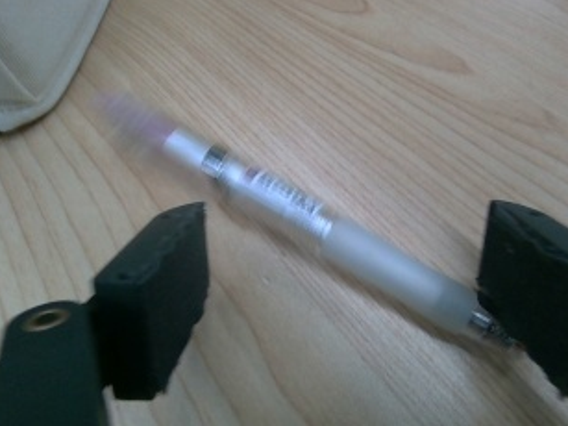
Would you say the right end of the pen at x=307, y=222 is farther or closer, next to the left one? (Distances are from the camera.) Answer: Closer
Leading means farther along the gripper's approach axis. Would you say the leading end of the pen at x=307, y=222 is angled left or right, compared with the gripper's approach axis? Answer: Left
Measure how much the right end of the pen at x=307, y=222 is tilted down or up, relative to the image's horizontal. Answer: 31° down
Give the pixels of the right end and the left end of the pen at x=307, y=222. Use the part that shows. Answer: x=514, y=346 and x=104, y=100
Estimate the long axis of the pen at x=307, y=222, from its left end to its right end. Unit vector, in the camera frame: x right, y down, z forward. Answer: (0.77, 0.47, -0.43)
